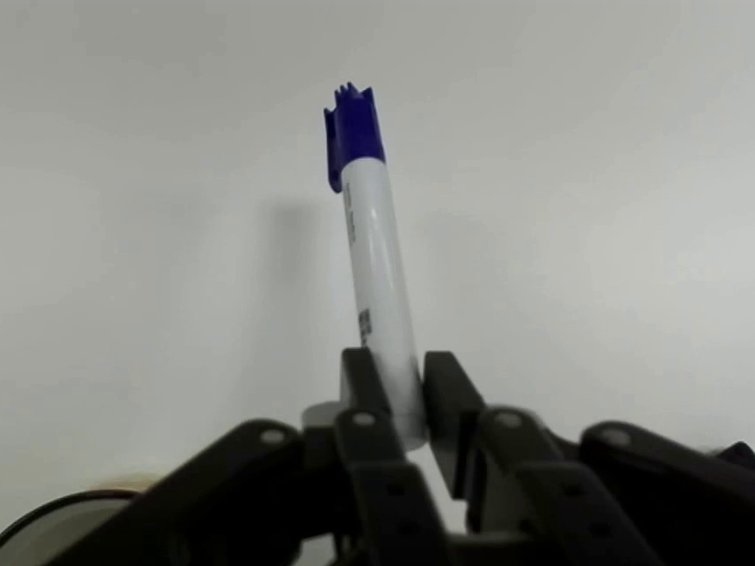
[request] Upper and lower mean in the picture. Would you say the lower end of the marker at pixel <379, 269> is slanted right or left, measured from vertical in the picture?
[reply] Right.
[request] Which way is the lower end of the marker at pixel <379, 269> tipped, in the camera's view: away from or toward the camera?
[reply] Toward.
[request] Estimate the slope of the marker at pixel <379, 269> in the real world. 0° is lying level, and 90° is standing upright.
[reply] 26°.
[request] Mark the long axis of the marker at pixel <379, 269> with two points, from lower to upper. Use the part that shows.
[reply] <412, 448> and <345, 84>
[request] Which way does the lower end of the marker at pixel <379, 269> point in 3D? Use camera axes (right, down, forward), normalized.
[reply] [0.15, 0.83, -0.53]
